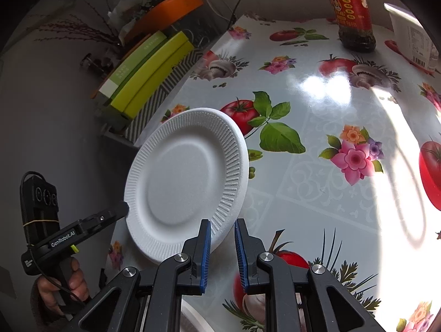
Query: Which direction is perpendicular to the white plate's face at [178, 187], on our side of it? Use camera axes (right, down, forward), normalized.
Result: x=-0.50, y=-0.36, z=-0.79
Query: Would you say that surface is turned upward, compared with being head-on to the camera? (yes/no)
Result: yes
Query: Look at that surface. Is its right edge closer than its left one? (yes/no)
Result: yes
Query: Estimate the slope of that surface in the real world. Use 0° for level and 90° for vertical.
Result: 6 degrees
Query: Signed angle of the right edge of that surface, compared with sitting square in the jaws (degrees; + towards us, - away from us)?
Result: 30
